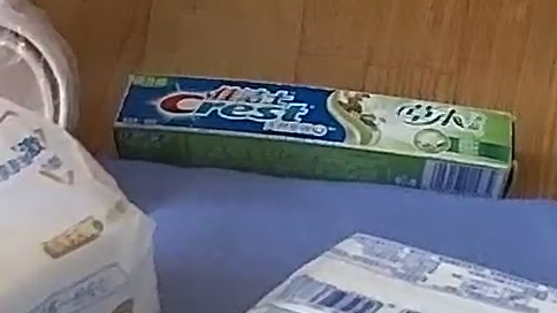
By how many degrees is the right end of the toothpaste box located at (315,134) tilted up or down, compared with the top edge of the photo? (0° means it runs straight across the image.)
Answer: 7 degrees down
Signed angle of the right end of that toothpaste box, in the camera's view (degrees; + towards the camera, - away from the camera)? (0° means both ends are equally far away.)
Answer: 5
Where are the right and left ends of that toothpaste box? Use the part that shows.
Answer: (514,162) and (115,115)
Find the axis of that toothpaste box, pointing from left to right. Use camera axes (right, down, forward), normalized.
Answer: x=0.98, y=0.12, z=-0.13
